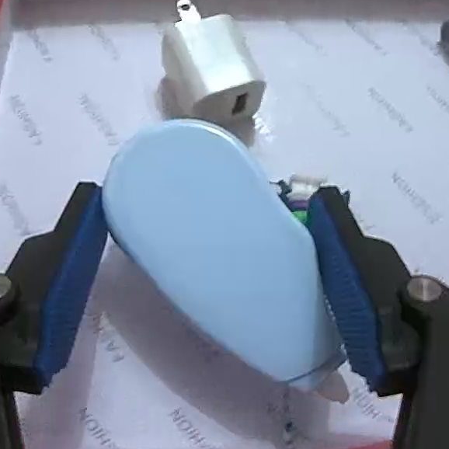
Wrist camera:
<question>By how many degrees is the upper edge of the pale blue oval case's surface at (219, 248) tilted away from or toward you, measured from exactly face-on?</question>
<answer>4° away from me</answer>
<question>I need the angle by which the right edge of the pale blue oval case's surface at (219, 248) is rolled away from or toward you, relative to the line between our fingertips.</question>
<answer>3° toward me</answer>
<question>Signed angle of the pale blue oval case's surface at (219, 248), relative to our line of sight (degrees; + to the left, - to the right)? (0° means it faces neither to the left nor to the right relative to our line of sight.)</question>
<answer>0</answer>
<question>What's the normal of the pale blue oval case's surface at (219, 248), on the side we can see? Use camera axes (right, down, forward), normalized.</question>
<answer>x=0.01, y=-0.12, z=-0.99</answer>
